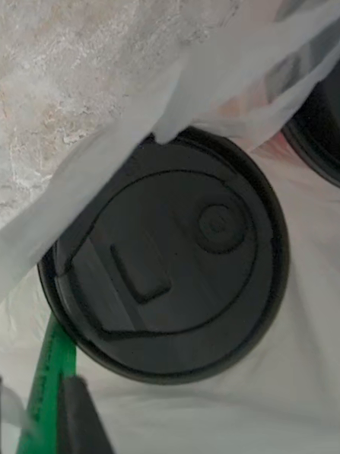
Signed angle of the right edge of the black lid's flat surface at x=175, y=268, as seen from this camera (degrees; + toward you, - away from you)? -10
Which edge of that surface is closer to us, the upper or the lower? The upper edge.
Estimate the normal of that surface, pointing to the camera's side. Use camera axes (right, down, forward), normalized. (0.16, 0.14, -0.98)
